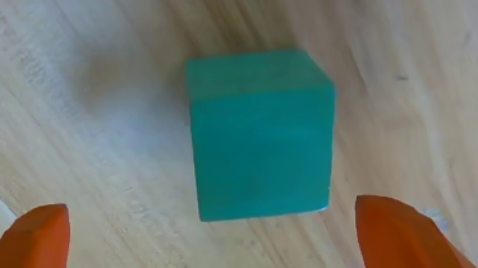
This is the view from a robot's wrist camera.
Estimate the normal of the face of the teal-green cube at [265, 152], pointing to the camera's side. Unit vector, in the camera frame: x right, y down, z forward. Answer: (0.14, 0.41, -0.90)
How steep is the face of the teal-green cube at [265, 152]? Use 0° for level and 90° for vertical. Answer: 1°
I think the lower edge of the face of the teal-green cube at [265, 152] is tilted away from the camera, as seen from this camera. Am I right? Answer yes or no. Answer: yes
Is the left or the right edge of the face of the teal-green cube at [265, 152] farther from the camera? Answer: right
